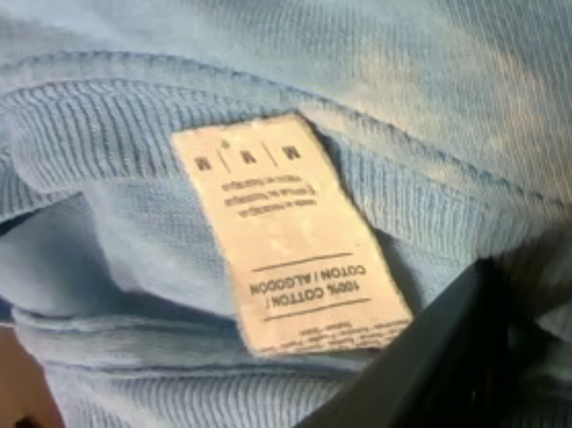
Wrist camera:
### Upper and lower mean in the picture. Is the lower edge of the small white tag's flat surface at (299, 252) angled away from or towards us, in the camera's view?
away

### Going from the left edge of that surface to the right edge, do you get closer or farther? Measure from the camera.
closer

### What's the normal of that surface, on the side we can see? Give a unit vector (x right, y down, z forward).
[-0.51, 0.52, -0.69]

